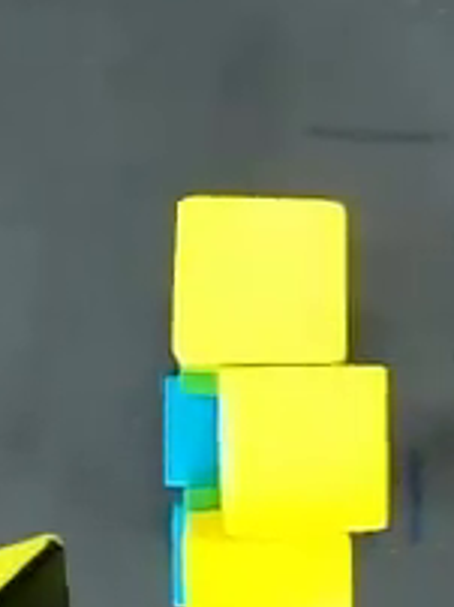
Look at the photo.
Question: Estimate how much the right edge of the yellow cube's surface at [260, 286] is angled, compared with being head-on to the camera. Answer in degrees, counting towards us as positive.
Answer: -3

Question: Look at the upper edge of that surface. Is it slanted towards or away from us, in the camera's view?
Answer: Away

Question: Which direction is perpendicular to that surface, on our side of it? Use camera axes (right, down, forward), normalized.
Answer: x=0.00, y=-0.14, z=-0.99

